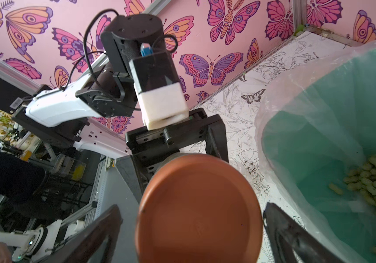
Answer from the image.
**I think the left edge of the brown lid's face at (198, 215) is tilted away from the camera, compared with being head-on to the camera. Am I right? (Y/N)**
N

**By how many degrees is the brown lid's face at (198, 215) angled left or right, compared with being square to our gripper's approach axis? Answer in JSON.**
{"direction": "right", "degrees": 9}

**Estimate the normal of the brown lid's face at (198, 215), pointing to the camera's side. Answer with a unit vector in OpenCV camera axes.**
(0.11, -0.02, -0.99)

